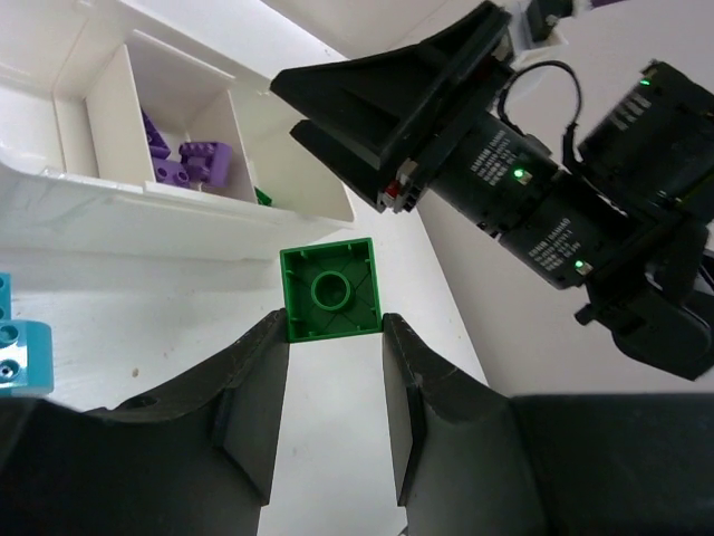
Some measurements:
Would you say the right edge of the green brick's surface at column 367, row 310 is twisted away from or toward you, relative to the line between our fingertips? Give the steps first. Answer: Normal (right, down, forward): x=-0.17, y=-0.13, z=-0.98
Line between the fingertips: x=1.00, y=-0.01, z=-0.01
Result: toward me
